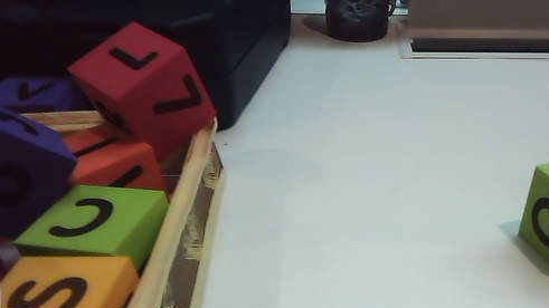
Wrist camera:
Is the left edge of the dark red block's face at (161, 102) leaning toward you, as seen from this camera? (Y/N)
Y
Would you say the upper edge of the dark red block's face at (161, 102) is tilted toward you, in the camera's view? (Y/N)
Y
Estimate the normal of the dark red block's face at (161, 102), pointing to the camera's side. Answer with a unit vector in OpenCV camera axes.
x=0.67, y=0.32, z=-0.67
